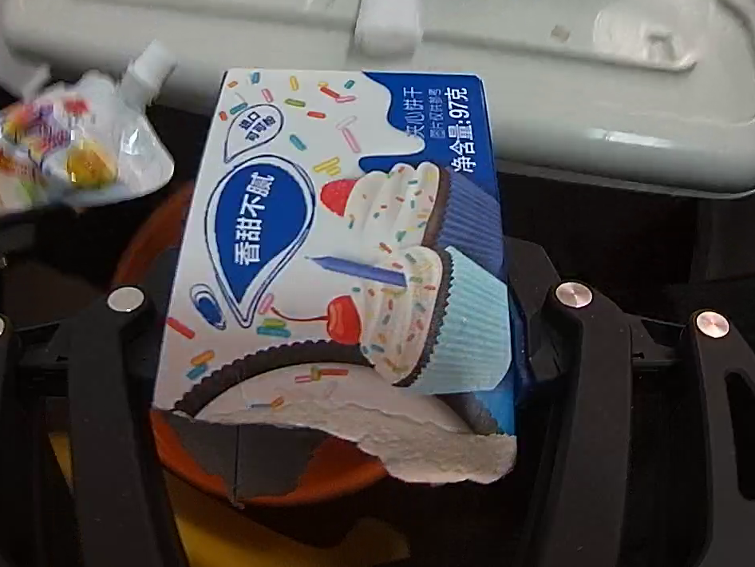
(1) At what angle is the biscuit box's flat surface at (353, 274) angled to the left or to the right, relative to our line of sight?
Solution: 0°
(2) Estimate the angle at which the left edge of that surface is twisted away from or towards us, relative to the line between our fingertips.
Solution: away by 1°
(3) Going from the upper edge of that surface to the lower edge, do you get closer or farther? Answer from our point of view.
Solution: closer
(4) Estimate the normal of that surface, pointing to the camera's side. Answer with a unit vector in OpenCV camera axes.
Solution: (0.04, -0.29, -0.95)
